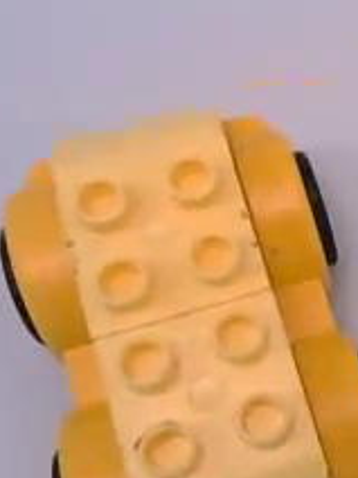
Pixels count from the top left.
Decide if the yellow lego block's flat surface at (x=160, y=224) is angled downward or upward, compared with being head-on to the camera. up
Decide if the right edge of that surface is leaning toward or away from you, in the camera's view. toward
